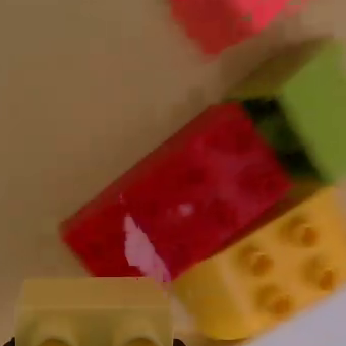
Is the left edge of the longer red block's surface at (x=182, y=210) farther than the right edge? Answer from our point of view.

no

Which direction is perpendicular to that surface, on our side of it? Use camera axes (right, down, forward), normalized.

x=0.28, y=0.06, z=-0.96

